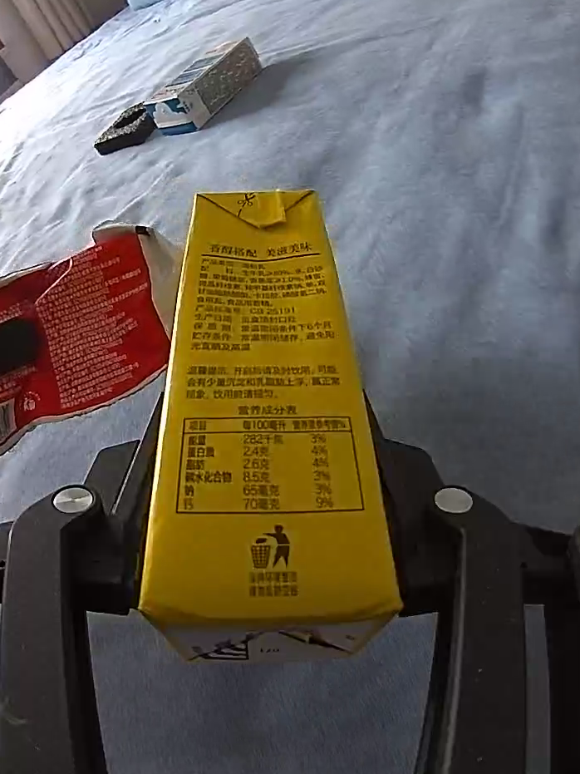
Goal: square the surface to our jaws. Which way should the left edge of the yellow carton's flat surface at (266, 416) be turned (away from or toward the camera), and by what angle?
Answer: Turn it toward the camera by 1°
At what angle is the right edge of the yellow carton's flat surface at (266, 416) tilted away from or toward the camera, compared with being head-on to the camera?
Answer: 0°
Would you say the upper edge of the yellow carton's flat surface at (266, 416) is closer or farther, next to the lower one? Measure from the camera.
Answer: Farther
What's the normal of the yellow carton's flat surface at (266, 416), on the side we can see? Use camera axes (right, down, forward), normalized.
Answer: x=0.04, y=-0.63, z=-0.78
